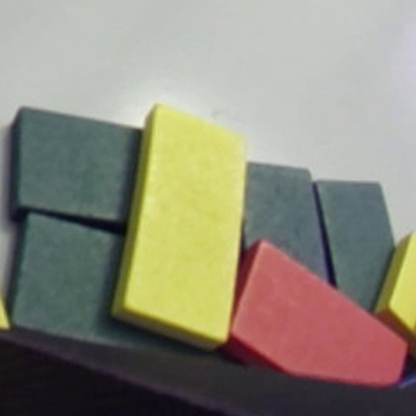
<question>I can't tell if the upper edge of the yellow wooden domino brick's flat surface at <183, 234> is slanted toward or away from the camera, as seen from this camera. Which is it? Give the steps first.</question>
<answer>Normal (right, down, forward): (0.47, -0.41, -0.78)
Result: Away from the camera</answer>
